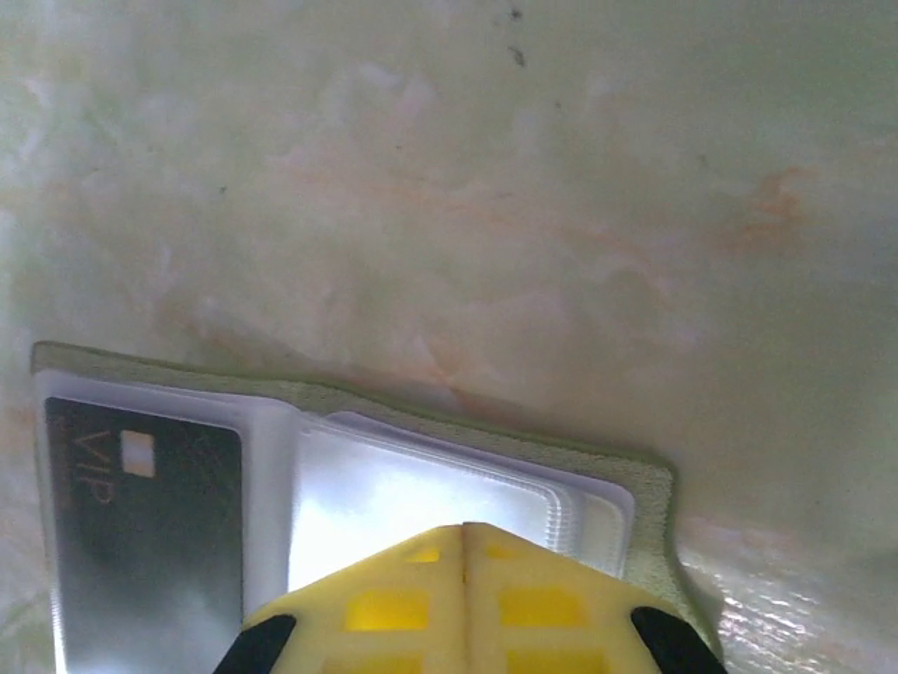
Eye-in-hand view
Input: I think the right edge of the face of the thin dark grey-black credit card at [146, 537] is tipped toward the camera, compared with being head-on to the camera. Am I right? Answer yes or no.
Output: yes
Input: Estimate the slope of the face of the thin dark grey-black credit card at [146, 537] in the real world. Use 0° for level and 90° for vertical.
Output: 10 degrees
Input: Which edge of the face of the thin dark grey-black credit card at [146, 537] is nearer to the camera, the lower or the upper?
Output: upper
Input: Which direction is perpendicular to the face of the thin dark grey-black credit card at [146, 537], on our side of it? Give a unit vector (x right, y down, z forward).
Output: (-0.29, 0.21, -0.94)
